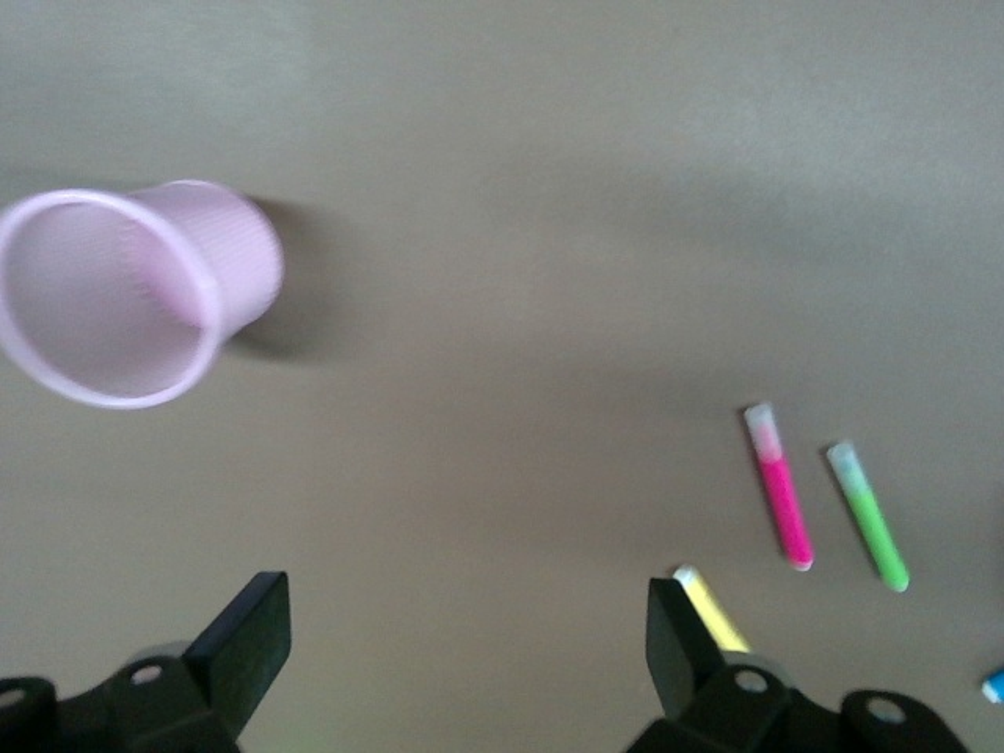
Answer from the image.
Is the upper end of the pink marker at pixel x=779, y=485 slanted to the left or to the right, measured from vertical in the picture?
left
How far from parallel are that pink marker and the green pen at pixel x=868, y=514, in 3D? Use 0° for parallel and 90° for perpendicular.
9 degrees
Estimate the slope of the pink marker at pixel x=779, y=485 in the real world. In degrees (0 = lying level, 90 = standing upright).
2 degrees
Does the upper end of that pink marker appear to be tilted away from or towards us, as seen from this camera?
towards
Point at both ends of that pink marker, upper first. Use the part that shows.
x=756, y=404 and x=804, y=570
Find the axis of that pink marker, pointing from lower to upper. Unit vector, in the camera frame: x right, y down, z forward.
[-0.39, -0.86, -0.33]
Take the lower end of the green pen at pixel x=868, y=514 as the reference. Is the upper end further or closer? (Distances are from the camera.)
closer
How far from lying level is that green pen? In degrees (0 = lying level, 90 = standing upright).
2 degrees
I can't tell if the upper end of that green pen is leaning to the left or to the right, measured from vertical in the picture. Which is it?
left
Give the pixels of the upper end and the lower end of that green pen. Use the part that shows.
x=836, y=444 and x=903, y=591
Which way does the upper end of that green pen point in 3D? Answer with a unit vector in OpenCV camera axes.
[-0.52, -0.79, -0.32]
